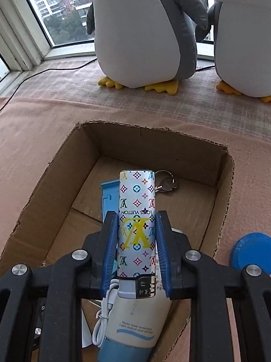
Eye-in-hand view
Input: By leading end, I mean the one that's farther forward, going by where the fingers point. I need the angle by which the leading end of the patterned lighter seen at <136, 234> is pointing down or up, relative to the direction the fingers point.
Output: Up by 52 deg.
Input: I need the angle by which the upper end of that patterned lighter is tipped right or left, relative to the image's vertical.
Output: 0 deg.
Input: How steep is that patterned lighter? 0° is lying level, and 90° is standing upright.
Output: 9 deg.
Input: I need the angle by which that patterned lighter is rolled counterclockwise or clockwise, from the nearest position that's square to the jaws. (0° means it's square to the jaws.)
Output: 0 deg.
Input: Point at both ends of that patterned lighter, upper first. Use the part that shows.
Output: <136, 170> and <136, 298>
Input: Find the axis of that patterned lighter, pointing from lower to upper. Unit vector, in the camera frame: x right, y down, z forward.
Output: [0.00, -0.95, 0.32]
